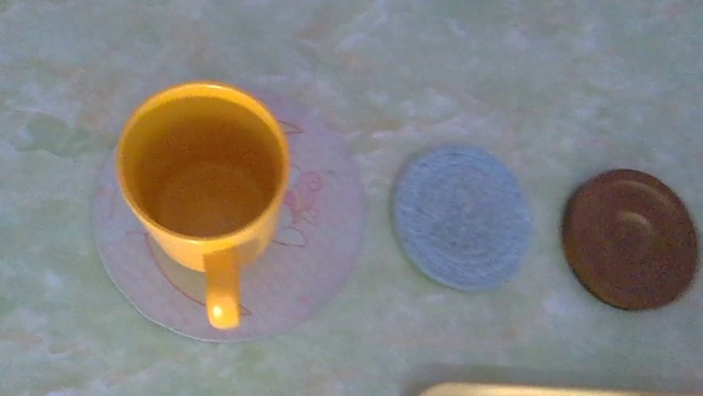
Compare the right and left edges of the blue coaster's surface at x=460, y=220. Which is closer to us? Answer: Left
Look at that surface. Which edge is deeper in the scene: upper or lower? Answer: Upper
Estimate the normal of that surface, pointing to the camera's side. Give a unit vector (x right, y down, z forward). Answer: [0.22, -0.32, -0.92]
